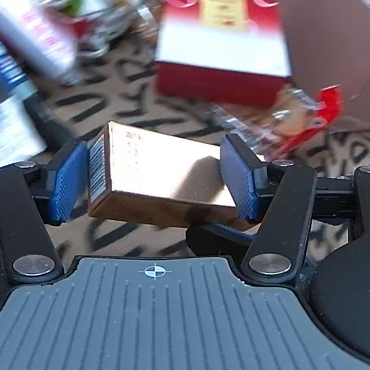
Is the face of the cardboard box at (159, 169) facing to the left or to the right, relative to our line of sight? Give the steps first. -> Normal (right, down, forward): x=0.48, y=-0.36, z=-0.80
Result: Right
